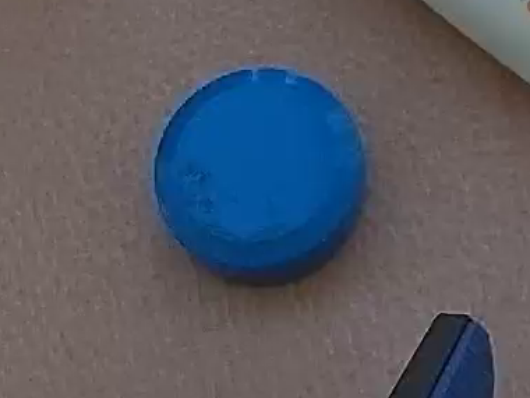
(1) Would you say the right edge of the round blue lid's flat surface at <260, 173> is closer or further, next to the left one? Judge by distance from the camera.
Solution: closer
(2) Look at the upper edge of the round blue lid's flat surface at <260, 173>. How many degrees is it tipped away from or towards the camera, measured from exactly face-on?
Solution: away from the camera by 24 degrees
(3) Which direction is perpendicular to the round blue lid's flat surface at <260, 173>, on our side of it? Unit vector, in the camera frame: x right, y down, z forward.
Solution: x=-0.16, y=-0.38, z=-0.91
